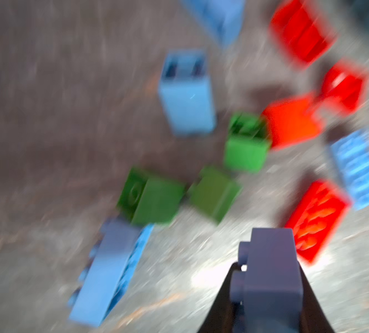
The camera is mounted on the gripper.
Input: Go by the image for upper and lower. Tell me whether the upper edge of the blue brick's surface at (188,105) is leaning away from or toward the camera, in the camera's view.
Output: toward the camera
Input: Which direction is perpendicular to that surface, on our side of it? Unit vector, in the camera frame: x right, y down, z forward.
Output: x=-0.04, y=0.72, z=-0.69
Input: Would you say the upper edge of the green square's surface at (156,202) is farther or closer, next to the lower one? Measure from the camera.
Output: closer
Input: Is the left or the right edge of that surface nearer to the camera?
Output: the left edge
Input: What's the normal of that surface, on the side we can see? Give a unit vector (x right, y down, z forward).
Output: x=0.51, y=0.25, z=-0.82
